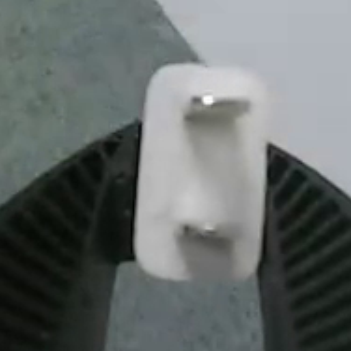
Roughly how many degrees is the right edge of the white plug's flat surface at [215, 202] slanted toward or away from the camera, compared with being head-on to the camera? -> 7° away
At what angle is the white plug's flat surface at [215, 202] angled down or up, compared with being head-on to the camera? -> 21° up
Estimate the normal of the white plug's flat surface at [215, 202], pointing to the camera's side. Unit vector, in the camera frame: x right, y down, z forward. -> (0.08, -0.39, -0.92)
